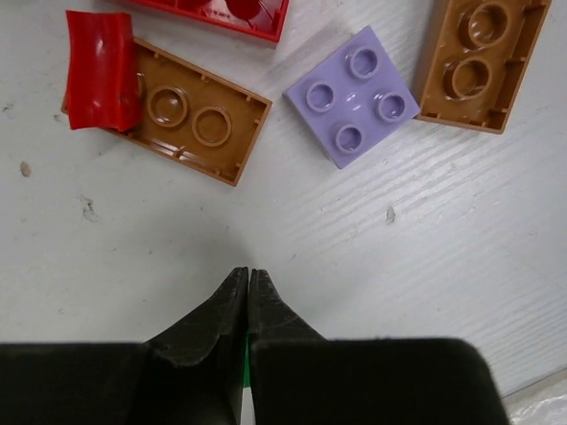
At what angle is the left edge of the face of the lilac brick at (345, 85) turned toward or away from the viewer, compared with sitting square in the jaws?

1° toward.

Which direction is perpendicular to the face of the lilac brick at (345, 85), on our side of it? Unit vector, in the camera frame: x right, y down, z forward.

(0.07, 0.24, -0.97)

